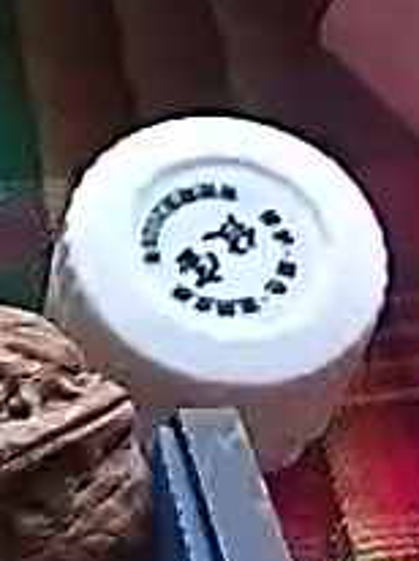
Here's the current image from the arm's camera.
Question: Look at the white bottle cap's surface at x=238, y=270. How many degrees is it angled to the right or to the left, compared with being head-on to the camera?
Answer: 13 deg to the right.

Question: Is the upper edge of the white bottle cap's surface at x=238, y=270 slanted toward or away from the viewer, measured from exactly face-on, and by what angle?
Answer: 33 deg away from the viewer.

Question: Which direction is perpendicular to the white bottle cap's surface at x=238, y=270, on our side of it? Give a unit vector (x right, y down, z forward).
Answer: (0.18, -0.53, -0.83)

